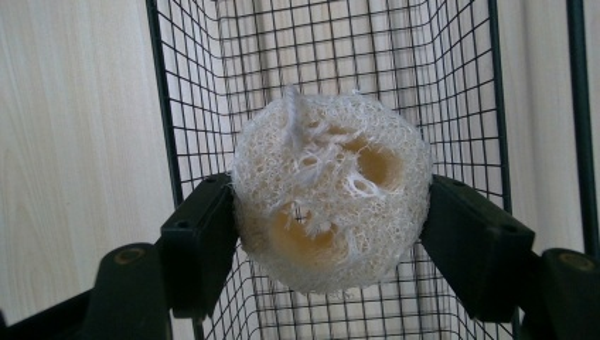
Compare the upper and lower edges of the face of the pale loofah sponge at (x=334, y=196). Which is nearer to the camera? Upper
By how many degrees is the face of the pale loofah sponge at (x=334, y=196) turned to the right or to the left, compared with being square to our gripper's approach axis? 0°
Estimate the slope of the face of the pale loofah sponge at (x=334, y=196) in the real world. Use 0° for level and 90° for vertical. 8°
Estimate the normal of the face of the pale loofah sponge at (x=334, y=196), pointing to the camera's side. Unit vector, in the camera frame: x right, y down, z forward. x=0.01, y=0.18, z=-0.98
